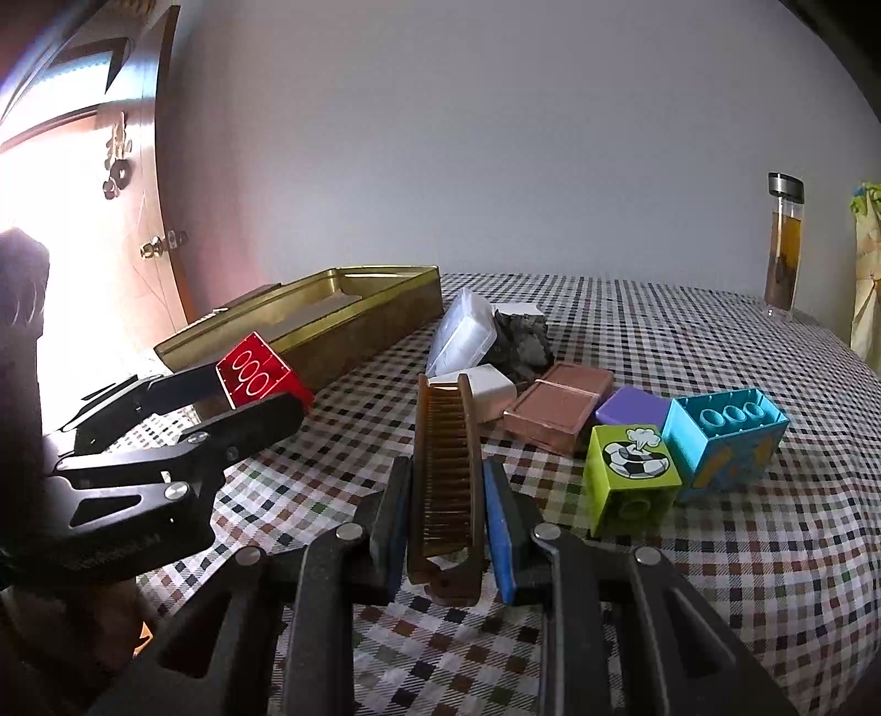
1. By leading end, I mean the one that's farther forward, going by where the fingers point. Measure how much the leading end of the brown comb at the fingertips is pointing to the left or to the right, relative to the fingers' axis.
1 deg right
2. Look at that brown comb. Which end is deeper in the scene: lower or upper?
Upper
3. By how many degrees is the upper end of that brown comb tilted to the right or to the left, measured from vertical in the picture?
0 deg
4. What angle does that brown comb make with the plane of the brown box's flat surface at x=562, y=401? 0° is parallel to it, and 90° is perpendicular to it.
17 deg
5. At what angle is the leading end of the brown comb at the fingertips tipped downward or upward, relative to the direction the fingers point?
31 deg up
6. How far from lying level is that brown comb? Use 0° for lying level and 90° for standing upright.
16 deg
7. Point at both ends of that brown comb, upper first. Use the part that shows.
x=447, y=374 and x=446, y=606
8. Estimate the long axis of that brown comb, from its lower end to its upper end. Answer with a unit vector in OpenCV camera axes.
x=0.02, y=-0.67, z=0.74
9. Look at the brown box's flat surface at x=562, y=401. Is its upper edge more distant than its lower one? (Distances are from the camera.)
Yes
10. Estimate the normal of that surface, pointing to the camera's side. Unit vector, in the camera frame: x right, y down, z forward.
x=-0.13, y=-0.90, z=-0.41
